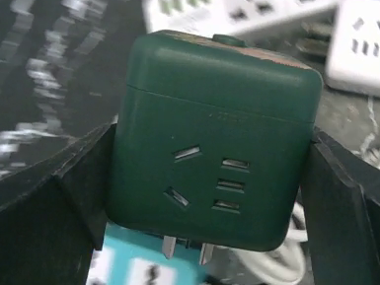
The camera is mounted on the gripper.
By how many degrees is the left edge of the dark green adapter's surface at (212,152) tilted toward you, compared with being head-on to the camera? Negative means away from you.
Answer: -3
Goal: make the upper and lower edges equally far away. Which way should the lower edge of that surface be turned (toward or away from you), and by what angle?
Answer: Turn it toward me by 18 degrees.
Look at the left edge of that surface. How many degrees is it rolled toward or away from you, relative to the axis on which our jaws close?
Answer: Away by 1 degree.
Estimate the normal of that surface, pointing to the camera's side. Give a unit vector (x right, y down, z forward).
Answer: x=-0.10, y=0.29, z=-0.95
